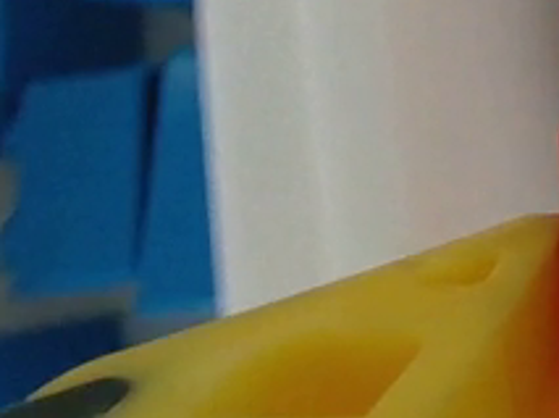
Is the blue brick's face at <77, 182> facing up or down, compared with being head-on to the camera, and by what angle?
Up by 5°.

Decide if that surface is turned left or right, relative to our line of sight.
Left.

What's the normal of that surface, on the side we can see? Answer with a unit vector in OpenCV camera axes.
x=-0.50, y=-0.03, z=-0.86

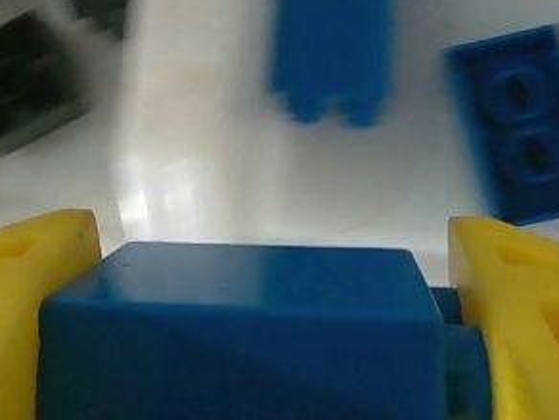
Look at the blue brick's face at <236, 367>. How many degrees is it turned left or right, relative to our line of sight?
Left by 7°.

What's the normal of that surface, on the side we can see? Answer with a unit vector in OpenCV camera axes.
x=-0.05, y=0.23, z=-0.97

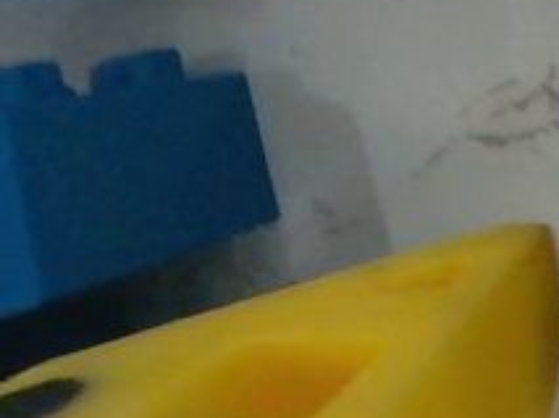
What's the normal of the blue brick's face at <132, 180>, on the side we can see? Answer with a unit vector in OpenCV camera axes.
x=0.74, y=-0.18, z=-0.65

